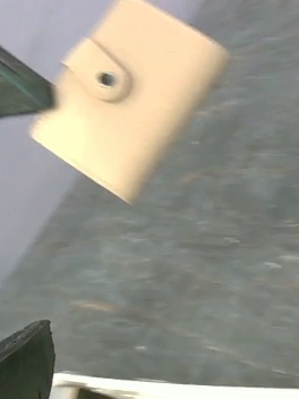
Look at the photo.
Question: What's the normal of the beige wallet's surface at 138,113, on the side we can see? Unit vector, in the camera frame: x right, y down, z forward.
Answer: [-0.15, -0.19, -0.97]

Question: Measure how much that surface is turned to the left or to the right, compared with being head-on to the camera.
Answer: 10 deg left

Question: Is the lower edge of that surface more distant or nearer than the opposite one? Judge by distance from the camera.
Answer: nearer

